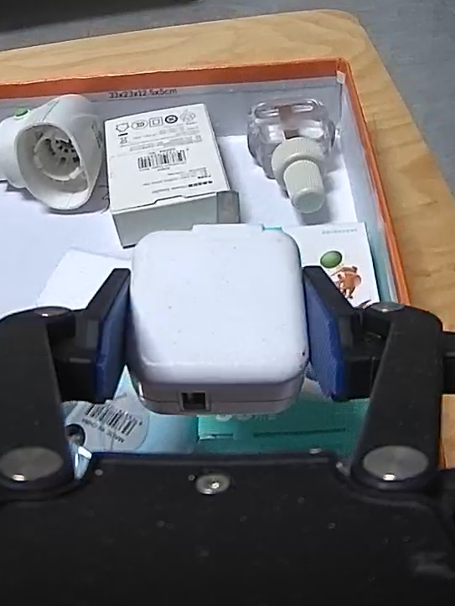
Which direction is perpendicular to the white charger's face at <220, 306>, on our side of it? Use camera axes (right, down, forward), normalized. (-0.02, -0.54, -0.84)
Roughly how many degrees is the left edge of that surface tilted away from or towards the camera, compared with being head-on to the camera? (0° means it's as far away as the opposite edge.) 2° away from the camera
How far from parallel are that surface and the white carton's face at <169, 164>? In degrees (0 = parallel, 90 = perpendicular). 4°
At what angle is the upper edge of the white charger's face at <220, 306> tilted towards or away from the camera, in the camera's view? 32° away from the camera
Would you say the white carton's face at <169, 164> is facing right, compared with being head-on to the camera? Nope
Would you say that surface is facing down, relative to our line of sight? Nope
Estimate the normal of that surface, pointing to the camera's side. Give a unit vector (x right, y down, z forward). (-0.08, -0.58, -0.81)
